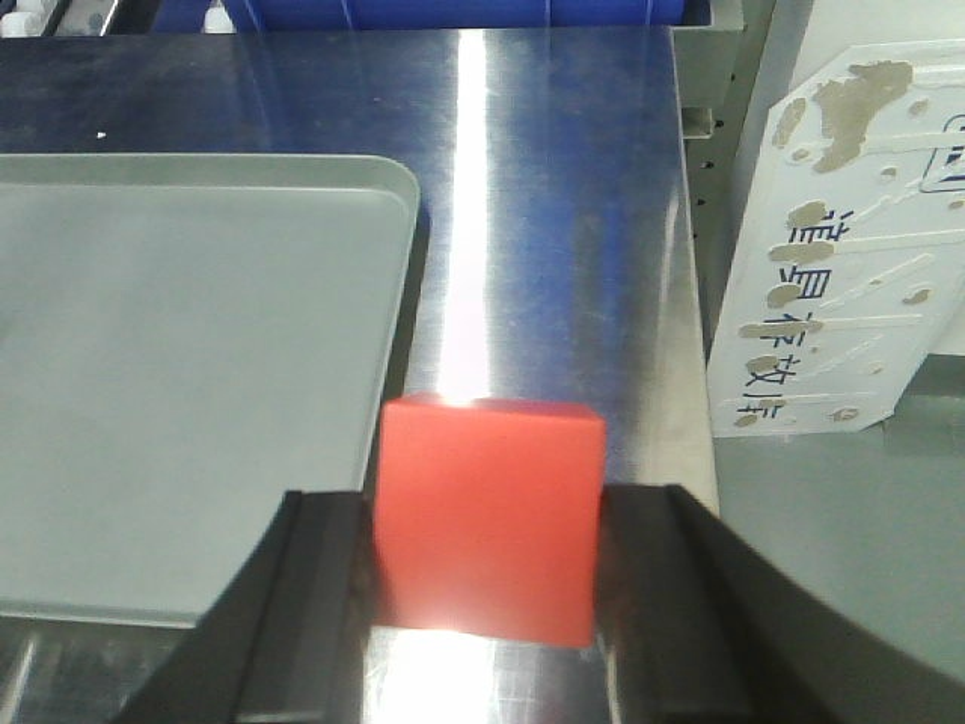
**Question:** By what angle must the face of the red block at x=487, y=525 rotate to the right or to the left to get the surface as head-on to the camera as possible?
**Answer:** turn it 3° right

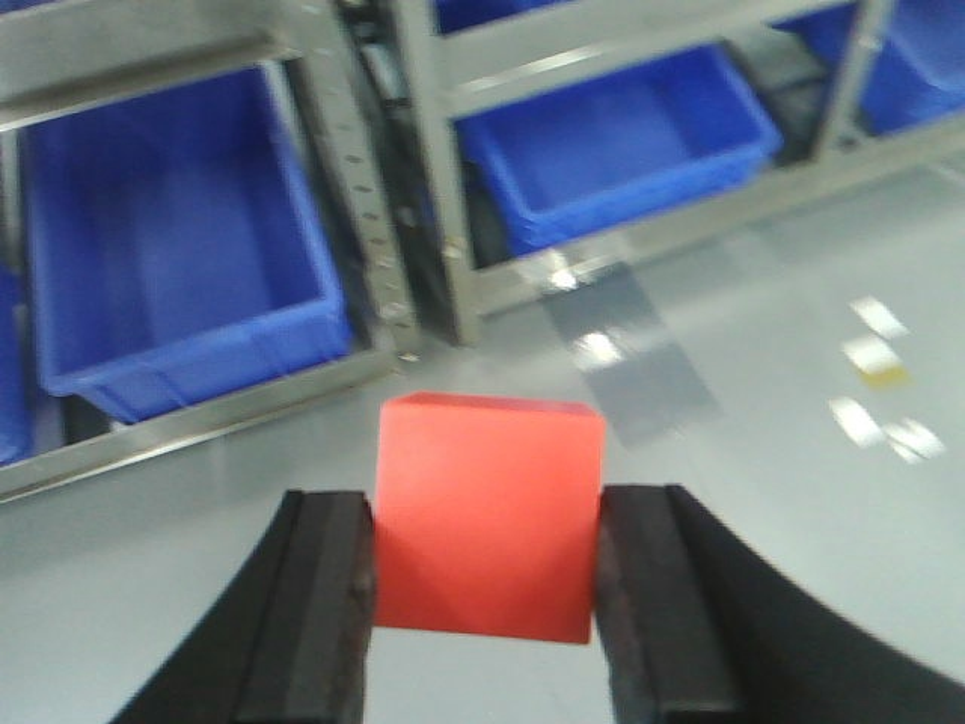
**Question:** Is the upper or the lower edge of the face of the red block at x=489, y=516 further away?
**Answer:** lower

